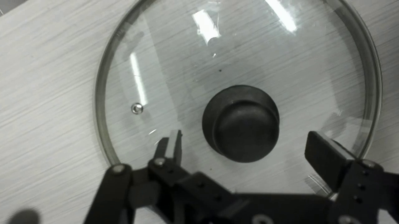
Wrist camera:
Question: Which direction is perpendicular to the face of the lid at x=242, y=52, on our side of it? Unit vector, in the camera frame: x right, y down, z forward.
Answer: [-0.01, 0.25, -0.97]

